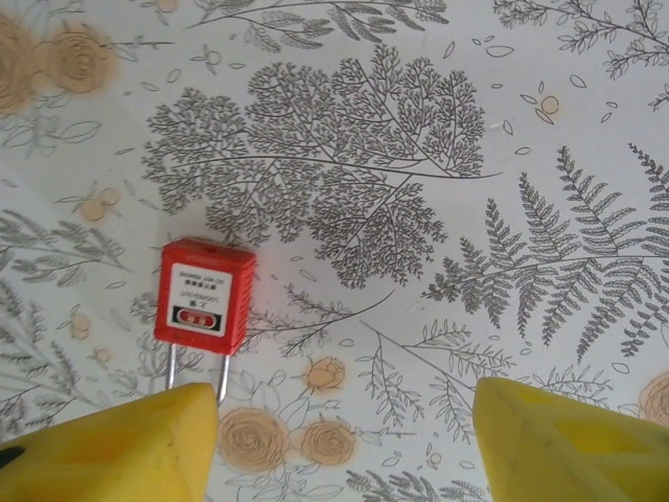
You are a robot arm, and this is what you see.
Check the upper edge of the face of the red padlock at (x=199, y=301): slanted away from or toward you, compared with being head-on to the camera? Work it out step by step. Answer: Normal (right, down, forward): (-0.06, 0.19, -0.98)
Result: Toward.
